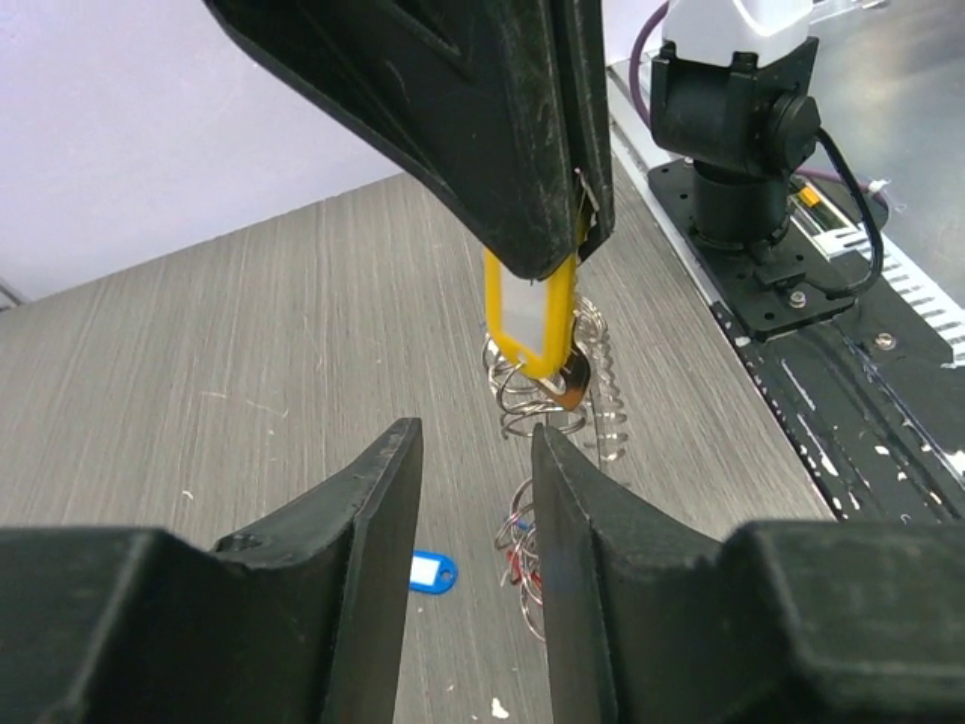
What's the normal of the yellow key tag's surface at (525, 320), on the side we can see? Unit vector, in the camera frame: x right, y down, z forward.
[-0.71, 0.50, -0.50]

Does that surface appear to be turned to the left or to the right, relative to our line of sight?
To the left

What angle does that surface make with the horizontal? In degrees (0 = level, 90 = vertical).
75 degrees

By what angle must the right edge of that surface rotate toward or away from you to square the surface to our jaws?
Turn it 45 degrees away from me

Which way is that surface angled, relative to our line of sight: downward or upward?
Downward

